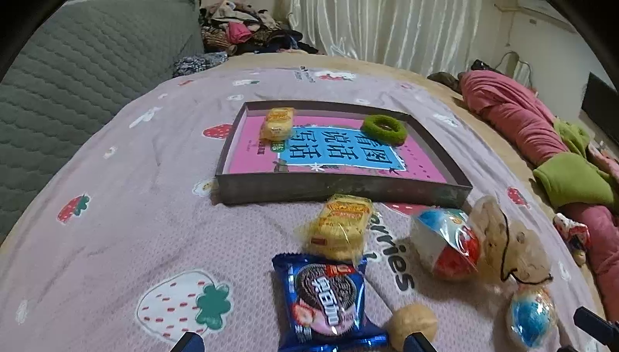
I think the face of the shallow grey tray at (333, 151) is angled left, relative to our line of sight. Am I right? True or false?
false
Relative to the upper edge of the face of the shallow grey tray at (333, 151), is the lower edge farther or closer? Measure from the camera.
closer
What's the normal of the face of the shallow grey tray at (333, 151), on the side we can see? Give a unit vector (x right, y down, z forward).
(0.07, -0.81, -0.58)
